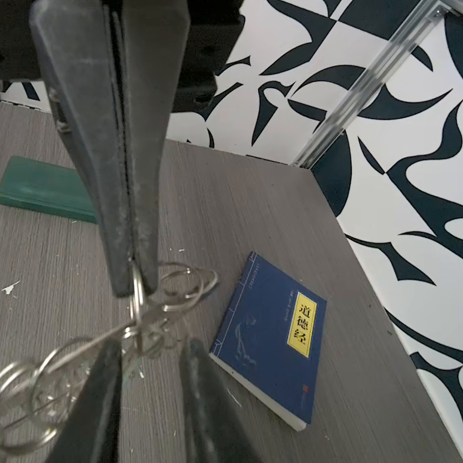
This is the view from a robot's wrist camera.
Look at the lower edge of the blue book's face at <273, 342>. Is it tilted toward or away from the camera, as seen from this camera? Toward.
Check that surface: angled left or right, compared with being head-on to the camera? Right.
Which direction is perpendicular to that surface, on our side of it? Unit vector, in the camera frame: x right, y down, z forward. [0.42, -0.62, -0.66]
